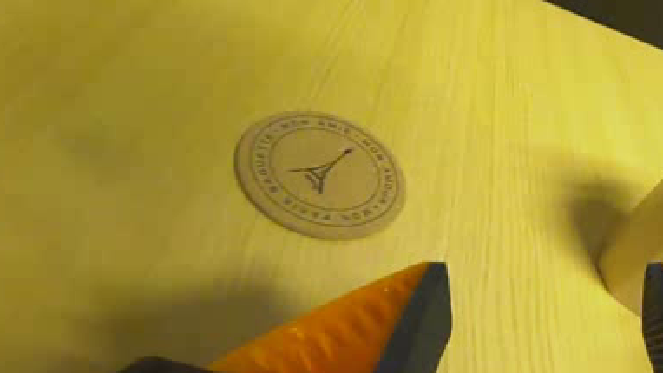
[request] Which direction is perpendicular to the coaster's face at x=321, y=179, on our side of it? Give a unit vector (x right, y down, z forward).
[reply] x=0.24, y=-0.55, z=-0.80
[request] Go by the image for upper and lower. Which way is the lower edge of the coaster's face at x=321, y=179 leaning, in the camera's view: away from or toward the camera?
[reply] Toward the camera
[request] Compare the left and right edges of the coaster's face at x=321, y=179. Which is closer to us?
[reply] The left edge
